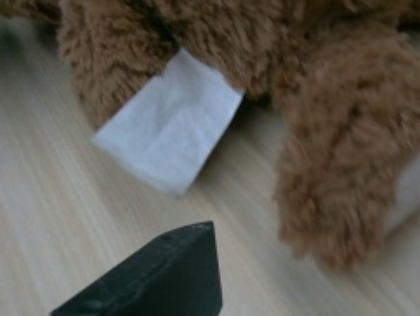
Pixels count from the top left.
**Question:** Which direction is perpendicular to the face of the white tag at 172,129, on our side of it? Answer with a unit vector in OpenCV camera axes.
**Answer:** x=-0.06, y=-0.26, z=-0.96

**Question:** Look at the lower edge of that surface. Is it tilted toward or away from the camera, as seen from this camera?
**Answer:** Toward

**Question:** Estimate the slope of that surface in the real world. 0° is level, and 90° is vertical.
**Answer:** 29°

